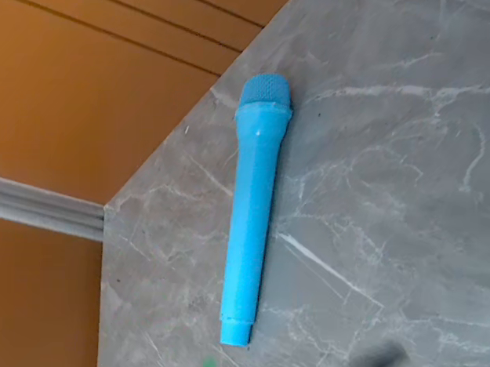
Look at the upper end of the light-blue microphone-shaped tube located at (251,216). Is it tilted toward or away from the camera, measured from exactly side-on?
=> Away.
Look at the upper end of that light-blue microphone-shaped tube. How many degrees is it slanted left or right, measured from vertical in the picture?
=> 7 degrees right.
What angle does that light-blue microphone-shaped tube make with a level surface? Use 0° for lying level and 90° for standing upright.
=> 4 degrees.
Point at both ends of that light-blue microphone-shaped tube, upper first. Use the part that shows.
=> (269,74) and (234,346)
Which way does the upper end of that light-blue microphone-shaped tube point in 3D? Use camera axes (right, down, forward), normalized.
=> (0.09, -0.97, 0.22)
